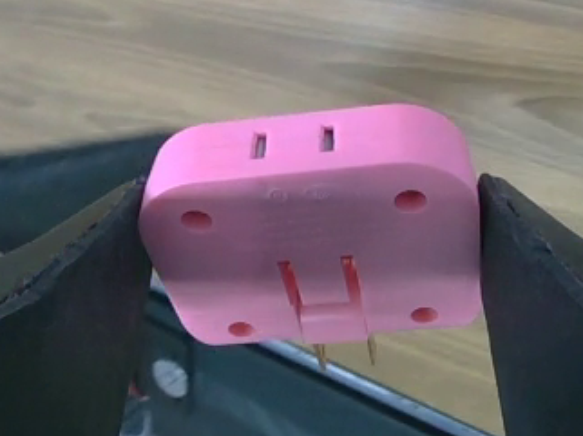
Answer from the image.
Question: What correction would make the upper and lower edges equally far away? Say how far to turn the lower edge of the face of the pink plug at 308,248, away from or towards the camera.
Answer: turn it towards the camera by 50°

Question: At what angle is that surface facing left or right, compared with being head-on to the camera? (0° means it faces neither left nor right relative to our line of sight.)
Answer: left by 5°

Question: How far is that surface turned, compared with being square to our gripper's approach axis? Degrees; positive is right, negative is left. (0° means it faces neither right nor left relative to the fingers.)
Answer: -1

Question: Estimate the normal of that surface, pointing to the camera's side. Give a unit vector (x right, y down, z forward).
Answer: x=-0.07, y=0.74, z=-0.67

